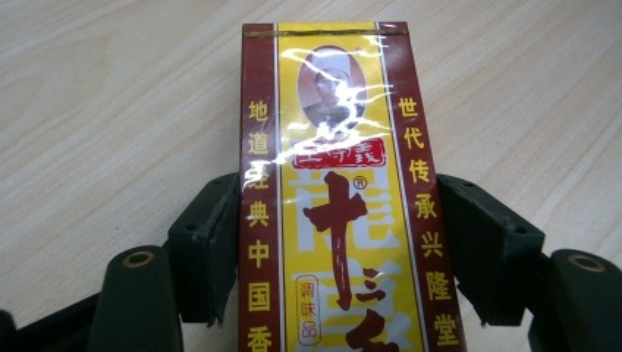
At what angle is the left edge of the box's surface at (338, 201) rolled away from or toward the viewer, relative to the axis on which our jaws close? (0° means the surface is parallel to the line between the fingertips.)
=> Toward the viewer by 3 deg.
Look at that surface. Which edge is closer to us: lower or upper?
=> The lower edge.
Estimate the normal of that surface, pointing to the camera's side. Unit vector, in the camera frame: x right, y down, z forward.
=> (0.05, -0.29, -0.96)
